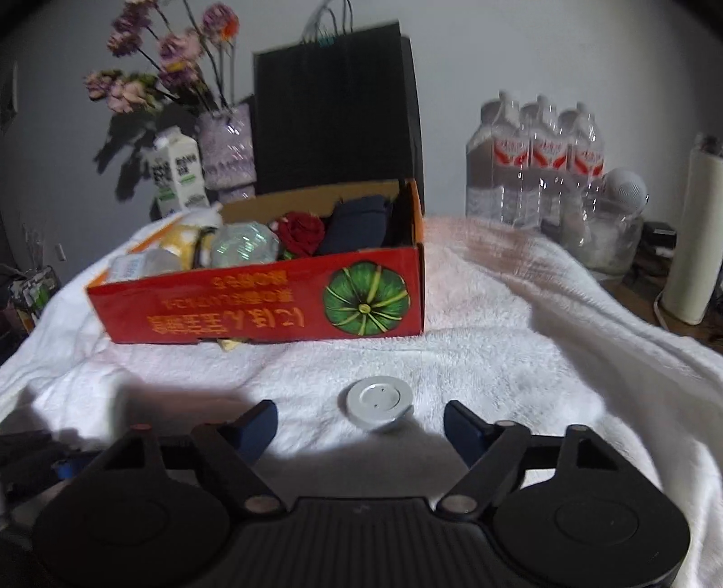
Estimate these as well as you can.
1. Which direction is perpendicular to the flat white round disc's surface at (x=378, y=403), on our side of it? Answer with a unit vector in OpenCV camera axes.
(-0.10, -0.88, -0.47)
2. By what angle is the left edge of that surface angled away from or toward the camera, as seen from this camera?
Away from the camera by 6°.
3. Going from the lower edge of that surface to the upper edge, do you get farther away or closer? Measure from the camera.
Farther away.
